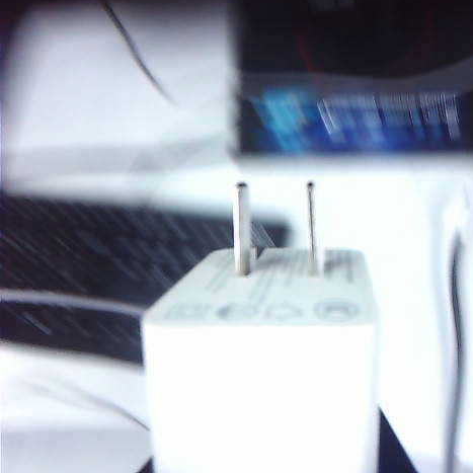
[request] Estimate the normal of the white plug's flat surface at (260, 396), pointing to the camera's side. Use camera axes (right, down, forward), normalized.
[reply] [-0.21, 0.20, -0.96]
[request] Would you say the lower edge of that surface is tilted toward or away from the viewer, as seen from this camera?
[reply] Away
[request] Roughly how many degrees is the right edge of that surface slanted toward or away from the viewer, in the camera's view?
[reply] Toward by 10 degrees
